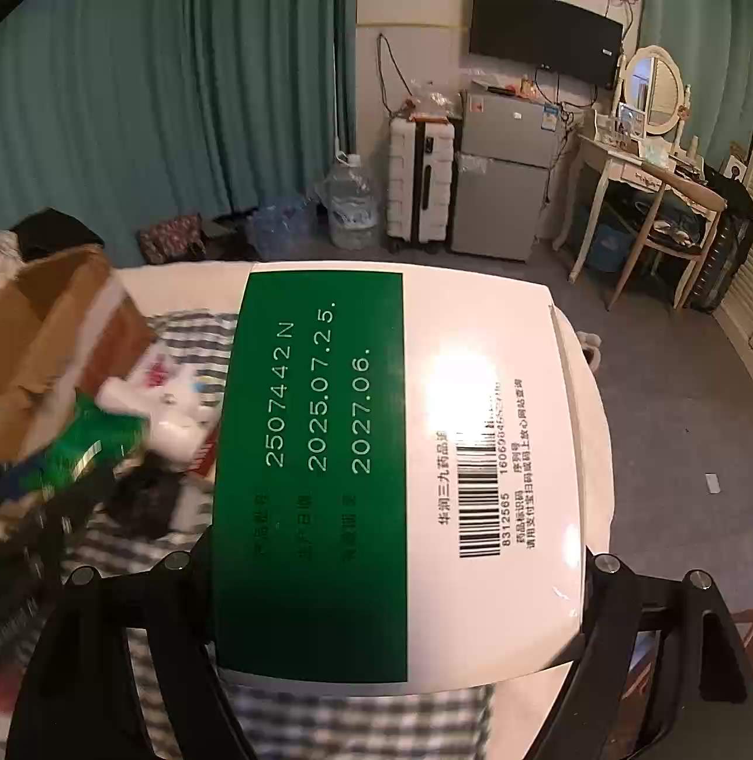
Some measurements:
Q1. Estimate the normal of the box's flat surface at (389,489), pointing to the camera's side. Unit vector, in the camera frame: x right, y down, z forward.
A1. x=0.08, y=-0.42, z=-0.91

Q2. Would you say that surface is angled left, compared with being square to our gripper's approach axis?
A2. no

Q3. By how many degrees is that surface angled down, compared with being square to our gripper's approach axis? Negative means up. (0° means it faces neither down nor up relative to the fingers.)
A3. -38

